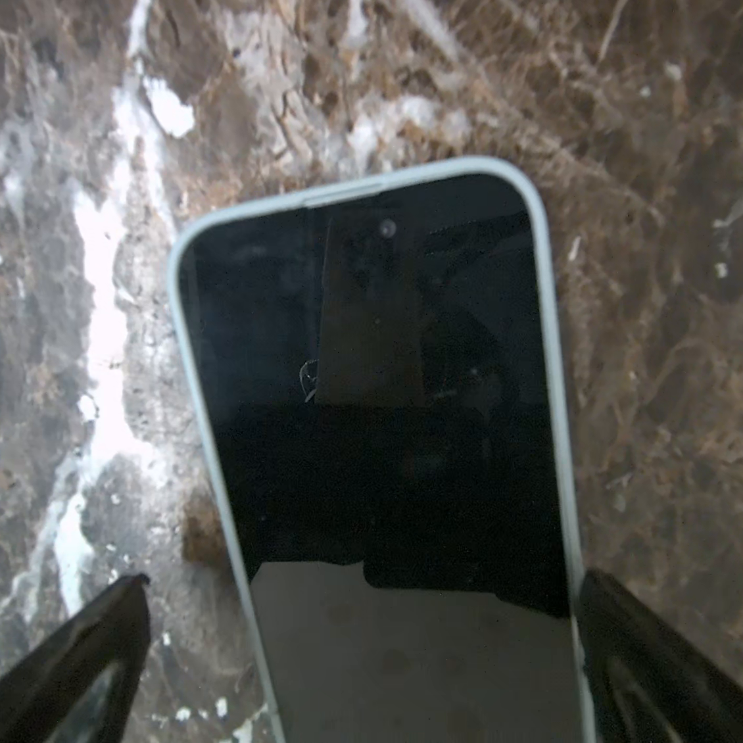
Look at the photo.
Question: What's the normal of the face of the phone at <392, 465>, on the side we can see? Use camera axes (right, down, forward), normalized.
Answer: [0.00, 0.30, -0.95]

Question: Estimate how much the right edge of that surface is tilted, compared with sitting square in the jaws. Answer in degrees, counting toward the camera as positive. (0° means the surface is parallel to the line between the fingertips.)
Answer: 2

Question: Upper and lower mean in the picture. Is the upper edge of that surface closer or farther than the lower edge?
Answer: Closer.

